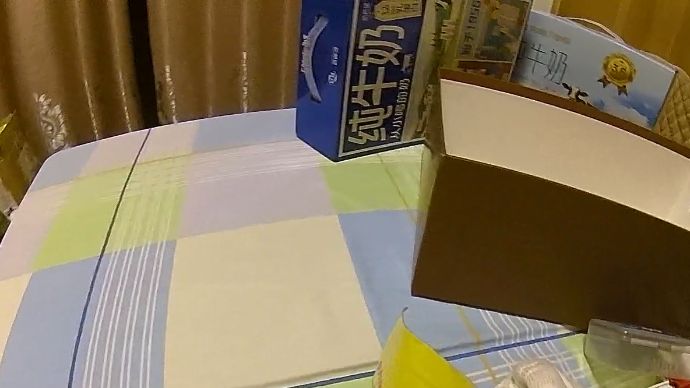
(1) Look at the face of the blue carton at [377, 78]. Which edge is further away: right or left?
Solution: the right edge
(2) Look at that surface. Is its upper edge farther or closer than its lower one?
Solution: closer
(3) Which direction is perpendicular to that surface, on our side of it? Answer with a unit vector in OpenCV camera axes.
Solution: (0.54, 0.48, -0.69)
